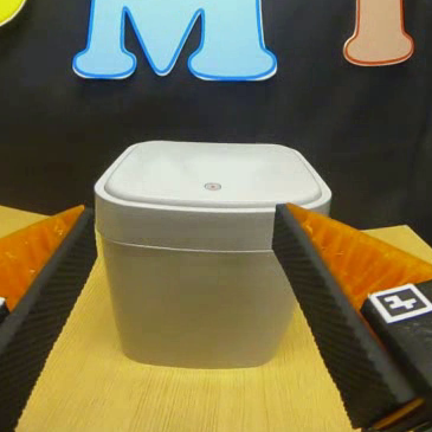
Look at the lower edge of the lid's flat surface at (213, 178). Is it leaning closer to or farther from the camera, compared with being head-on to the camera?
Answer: closer to the camera
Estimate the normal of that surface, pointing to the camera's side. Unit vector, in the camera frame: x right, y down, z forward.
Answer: (0.04, -0.87, -0.48)
